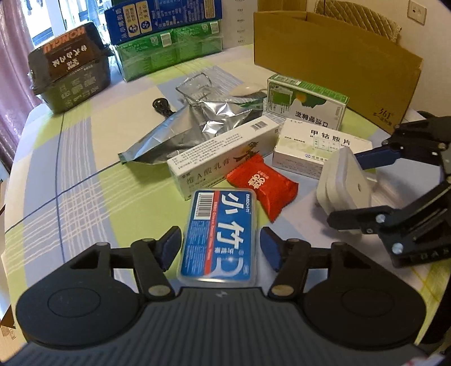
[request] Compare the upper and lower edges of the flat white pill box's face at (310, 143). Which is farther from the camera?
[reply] upper
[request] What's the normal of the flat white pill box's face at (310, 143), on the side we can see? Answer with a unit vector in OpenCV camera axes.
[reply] x=-0.06, y=-0.62, z=-0.78
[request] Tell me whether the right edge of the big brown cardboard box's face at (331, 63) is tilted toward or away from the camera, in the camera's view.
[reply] toward
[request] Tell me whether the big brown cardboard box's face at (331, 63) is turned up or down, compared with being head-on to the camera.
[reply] down
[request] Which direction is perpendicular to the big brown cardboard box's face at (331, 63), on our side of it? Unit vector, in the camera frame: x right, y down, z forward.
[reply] x=-0.76, y=0.56, z=-0.32
